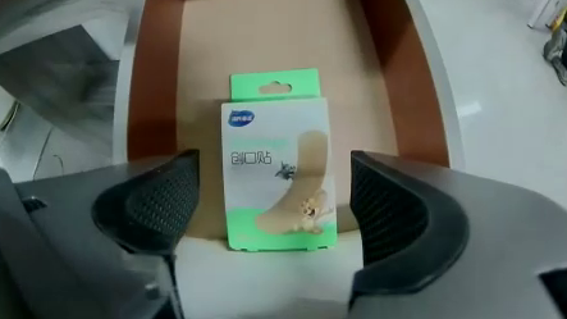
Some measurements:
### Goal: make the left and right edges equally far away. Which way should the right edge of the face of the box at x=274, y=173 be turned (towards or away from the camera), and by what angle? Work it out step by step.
Normal (right, down, forward): (-0.02, 0.22, -0.98)
Result: turn it 4° away from the camera

